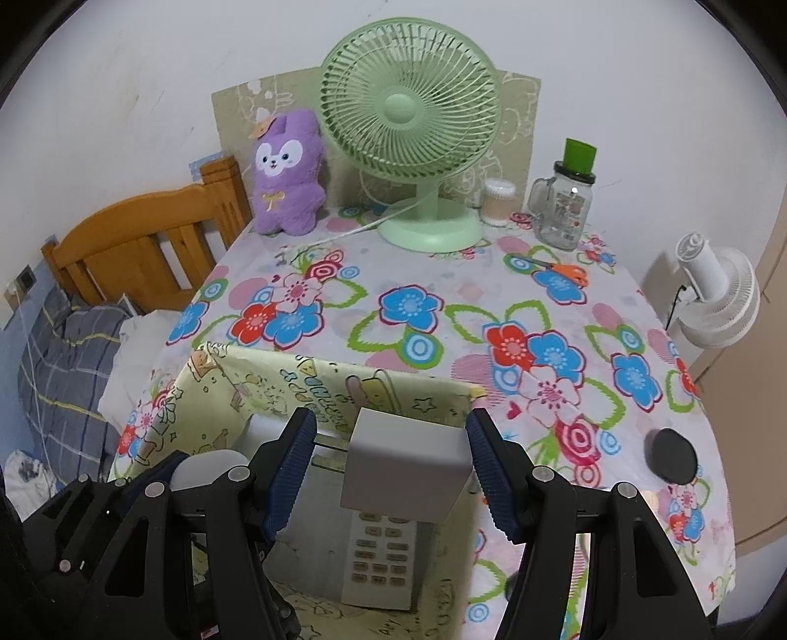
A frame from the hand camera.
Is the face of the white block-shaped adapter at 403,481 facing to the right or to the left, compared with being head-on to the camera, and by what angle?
left by 3°
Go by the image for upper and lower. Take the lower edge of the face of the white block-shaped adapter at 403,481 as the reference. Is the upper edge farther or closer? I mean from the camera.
closer
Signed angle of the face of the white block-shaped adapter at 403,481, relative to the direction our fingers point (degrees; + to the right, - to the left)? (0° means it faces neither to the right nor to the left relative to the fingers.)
-4
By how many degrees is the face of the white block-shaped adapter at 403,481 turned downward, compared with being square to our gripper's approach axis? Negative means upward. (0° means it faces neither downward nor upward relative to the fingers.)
5
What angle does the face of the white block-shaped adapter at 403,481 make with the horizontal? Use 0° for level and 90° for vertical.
61°
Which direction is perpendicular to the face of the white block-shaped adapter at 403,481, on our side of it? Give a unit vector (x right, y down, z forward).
[-0.07, 0.28, -0.96]
